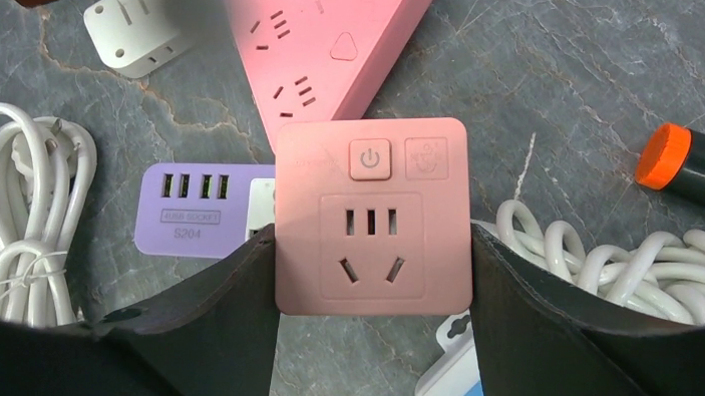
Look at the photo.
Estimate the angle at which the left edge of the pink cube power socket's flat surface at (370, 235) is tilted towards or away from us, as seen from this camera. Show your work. Normal (right, down, forward): (-0.11, -0.05, -0.99)
Result: away by 4 deg
